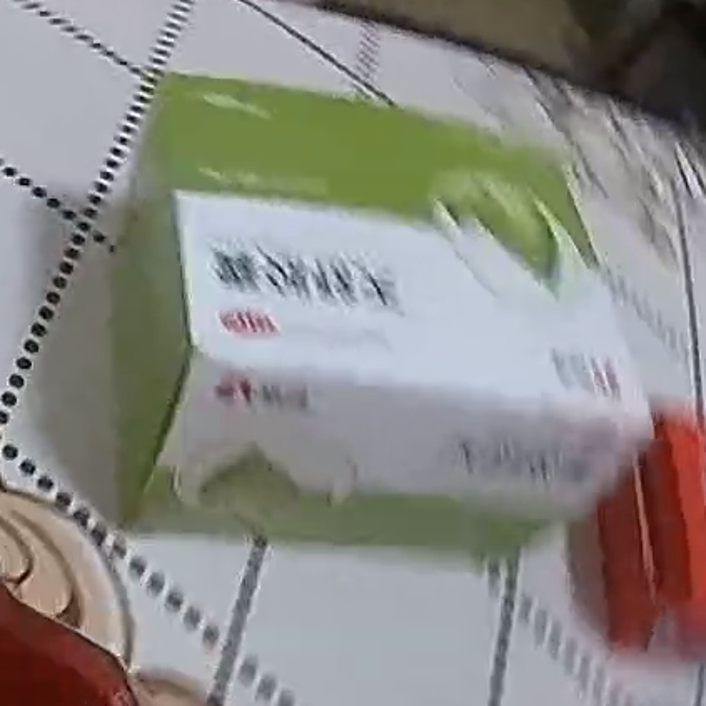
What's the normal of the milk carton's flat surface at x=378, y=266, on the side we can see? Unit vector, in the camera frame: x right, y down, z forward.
x=0.36, y=-0.55, z=-0.75
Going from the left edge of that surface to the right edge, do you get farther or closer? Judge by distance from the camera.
Farther.
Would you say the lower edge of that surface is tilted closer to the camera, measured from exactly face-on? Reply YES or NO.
YES
